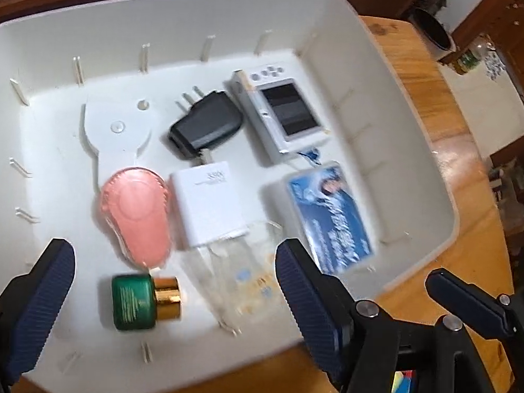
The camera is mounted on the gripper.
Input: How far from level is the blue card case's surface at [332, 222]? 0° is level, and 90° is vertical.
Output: 2 degrees.
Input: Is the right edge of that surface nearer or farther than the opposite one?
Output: Farther.
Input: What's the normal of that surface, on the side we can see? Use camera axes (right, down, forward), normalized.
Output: [0.33, -0.29, -0.90]
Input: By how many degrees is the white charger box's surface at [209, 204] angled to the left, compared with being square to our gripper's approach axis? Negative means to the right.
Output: -7
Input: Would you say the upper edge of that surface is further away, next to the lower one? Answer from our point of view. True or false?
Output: True.
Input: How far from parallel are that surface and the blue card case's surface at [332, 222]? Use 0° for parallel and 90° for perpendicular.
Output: 3 degrees.
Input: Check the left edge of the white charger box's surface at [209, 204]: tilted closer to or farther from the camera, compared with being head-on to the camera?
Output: Closer.
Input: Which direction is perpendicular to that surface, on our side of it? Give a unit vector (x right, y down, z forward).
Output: [0.36, -0.25, -0.90]
